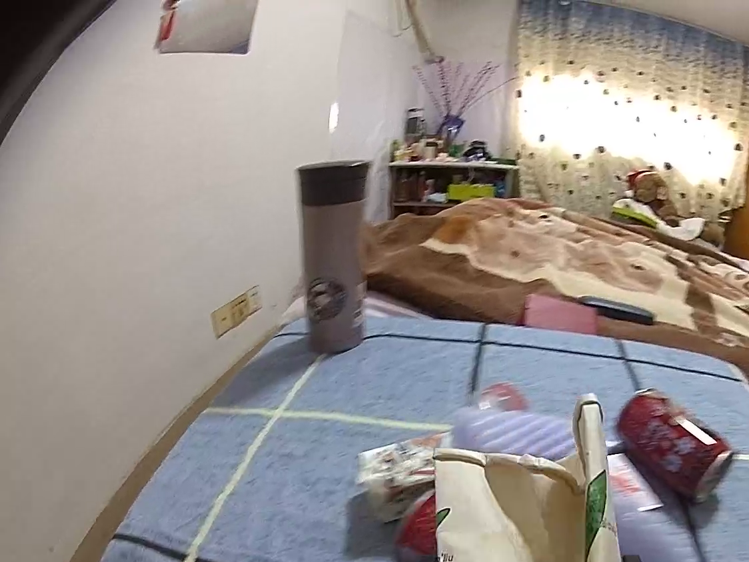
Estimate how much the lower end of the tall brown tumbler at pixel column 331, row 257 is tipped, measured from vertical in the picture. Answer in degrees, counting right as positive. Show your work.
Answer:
Ends: lower column 335, row 354; upper column 334, row 161
Result: 0
